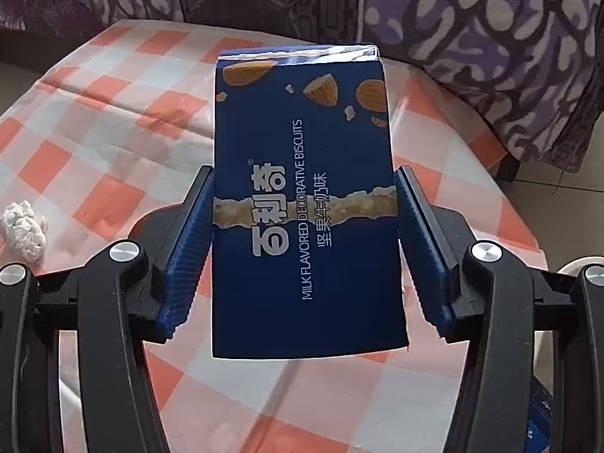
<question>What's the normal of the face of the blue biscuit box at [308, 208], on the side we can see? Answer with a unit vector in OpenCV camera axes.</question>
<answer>[-0.02, -0.06, -1.00]</answer>
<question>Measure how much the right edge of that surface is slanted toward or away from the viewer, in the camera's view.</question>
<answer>0 degrees</answer>
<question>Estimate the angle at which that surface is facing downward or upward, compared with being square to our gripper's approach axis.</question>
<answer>39 degrees up</answer>
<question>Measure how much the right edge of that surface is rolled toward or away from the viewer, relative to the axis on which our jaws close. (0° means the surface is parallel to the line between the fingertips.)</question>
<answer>0 degrees</answer>
